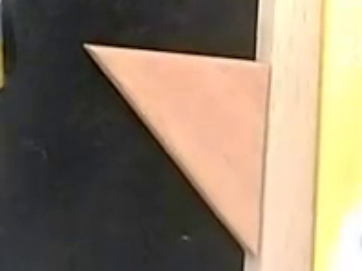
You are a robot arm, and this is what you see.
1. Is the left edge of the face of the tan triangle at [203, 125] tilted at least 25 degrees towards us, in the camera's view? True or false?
False.
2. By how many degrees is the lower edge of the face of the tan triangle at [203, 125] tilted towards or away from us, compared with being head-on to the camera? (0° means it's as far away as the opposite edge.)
Away from us by 6 degrees.
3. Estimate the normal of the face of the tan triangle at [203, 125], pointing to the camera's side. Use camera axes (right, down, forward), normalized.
[0.21, 0.12, -0.97]
